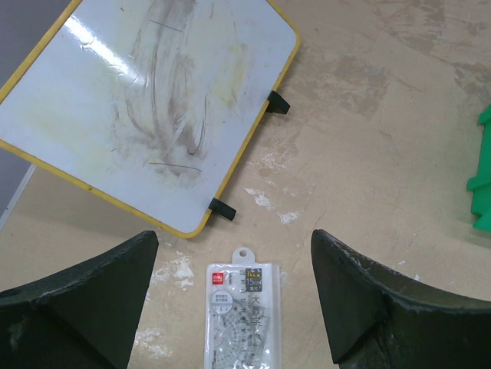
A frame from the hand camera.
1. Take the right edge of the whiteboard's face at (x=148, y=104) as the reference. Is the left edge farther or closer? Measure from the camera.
closer
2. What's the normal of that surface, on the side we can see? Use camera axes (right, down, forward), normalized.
[0.50, 0.02, -0.87]
